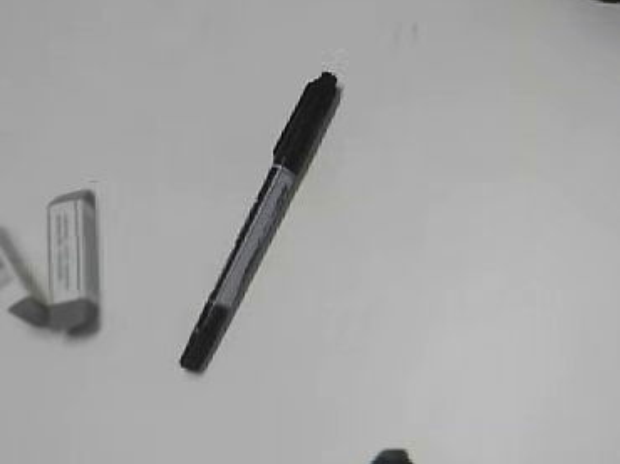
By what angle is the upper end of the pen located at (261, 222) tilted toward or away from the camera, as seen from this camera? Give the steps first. Ends: upper (330, 74); lower (191, 371)
Axis, lower to upper (right, down, forward): (0.41, -0.89, 0.21)
Result: Away from the camera by 12 deg
